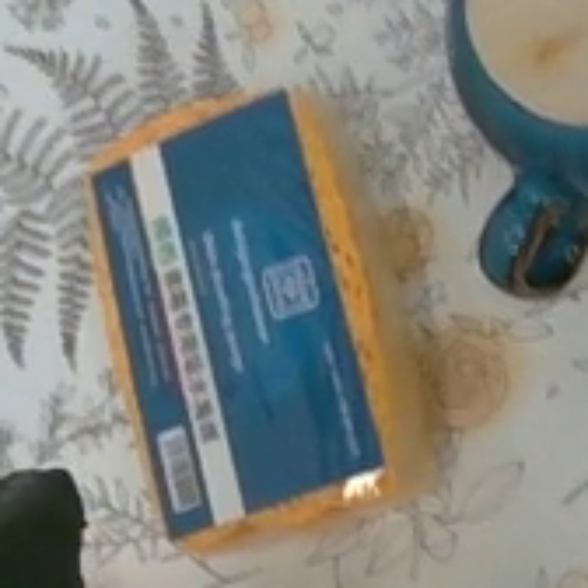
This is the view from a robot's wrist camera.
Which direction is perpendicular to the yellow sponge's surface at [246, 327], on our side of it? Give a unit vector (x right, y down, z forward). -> (-0.44, -0.17, -0.88)
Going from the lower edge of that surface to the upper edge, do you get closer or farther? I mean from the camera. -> farther
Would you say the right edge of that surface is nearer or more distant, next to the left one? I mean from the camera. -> nearer
